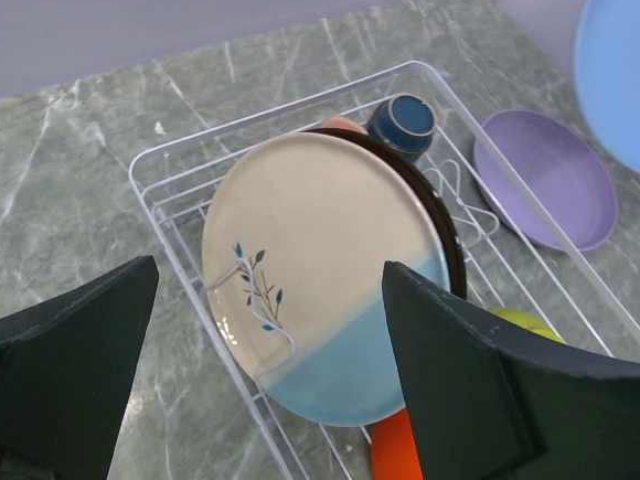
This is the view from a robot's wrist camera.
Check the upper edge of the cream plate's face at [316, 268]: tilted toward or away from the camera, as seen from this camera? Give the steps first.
Normal (right, down, forward): [-0.55, 0.15, -0.82]
Result: Toward.
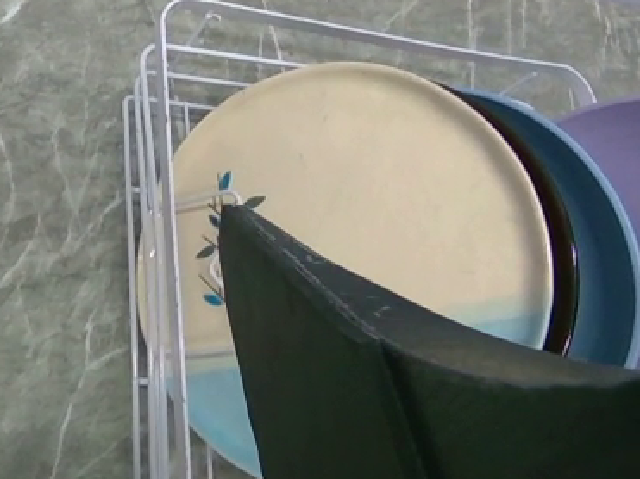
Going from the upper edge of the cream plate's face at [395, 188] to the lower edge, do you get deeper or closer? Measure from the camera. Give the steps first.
Normal (right, down, forward): [-0.41, -0.14, -0.90]
Result: Closer.
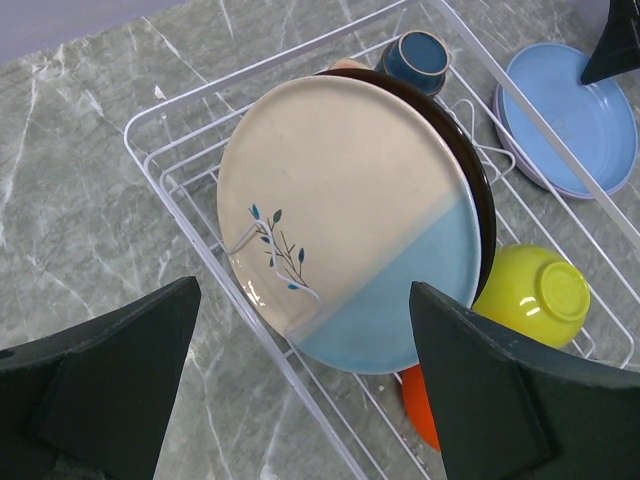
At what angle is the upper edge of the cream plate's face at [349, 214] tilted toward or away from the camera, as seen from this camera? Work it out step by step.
Normal (right, down, forward): [-0.56, 0.29, -0.77]
Result: Toward by 16 deg.
